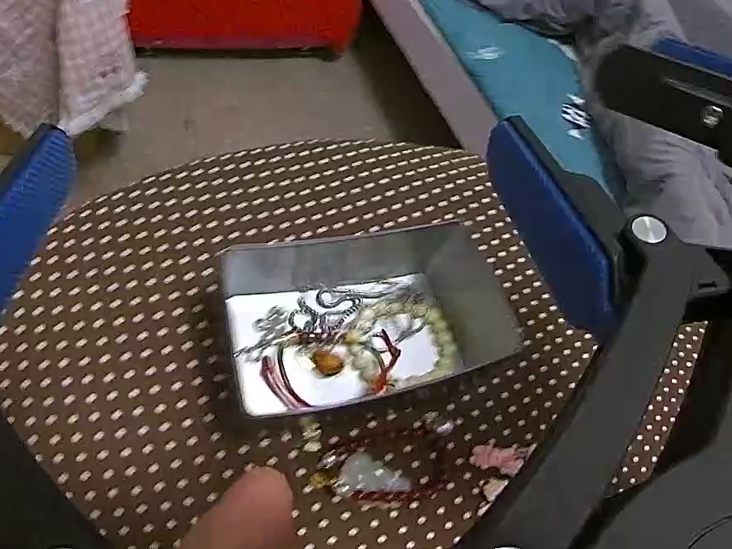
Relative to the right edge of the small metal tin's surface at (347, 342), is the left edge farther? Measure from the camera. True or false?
false
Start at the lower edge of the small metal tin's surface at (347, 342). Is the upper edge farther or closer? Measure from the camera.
farther
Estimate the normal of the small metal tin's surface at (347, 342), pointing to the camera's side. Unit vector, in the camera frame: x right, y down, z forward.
(0.28, -0.45, -0.85)
